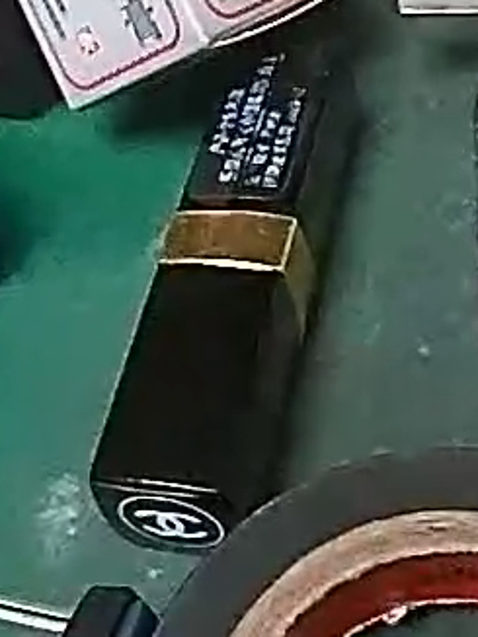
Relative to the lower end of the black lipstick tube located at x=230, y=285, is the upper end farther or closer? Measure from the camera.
Farther
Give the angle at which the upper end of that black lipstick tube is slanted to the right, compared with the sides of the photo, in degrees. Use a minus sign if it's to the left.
15
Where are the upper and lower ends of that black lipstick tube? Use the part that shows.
x=306, y=21 and x=163, y=551
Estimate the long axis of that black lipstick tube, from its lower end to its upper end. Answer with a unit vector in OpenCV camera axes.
[0.21, -0.82, 0.53]
